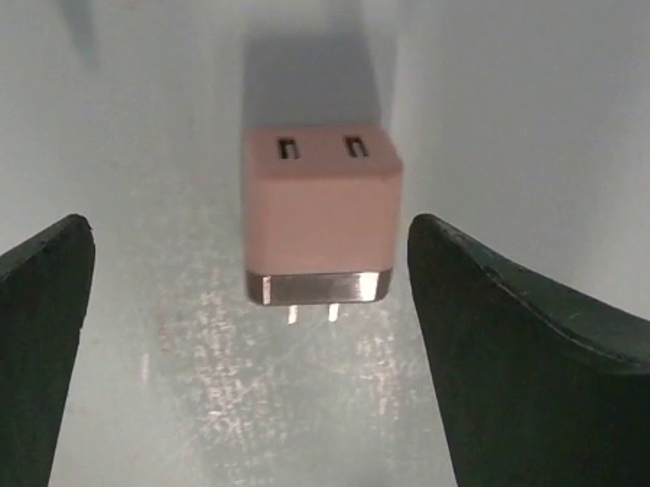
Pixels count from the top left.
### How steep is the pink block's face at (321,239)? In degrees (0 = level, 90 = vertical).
6°.

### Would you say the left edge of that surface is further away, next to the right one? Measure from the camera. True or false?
False.

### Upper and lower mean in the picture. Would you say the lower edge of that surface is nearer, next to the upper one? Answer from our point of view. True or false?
False.

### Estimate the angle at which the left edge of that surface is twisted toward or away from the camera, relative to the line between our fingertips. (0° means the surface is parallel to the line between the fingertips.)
2° toward.

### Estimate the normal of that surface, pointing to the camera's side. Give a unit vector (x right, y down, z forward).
x=0.14, y=0.56, z=-0.82

